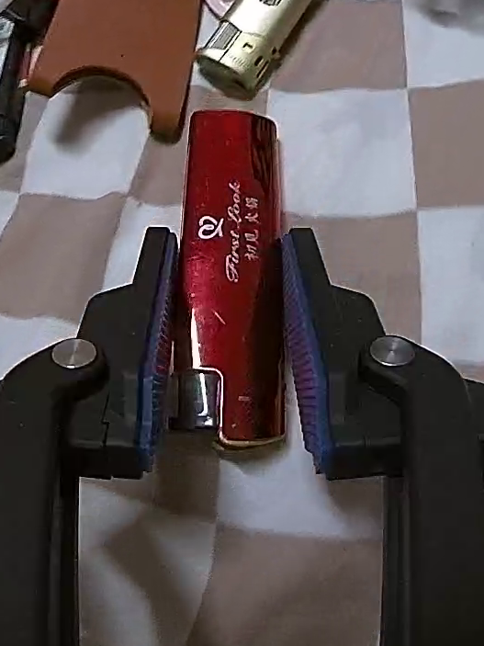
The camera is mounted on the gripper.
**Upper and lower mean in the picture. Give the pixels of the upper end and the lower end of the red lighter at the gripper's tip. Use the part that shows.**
column 235, row 111 and column 225, row 447

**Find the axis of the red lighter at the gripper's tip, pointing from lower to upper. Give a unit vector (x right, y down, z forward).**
(0.02, -0.98, 0.18)

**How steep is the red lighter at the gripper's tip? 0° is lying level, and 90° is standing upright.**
5°

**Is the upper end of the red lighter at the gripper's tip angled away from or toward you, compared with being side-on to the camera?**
Away

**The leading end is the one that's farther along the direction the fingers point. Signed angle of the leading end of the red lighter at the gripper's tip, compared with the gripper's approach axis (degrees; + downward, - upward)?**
-42

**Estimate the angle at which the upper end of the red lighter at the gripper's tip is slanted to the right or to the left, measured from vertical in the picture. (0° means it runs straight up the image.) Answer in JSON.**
{"direction": "right", "degrees": 2}

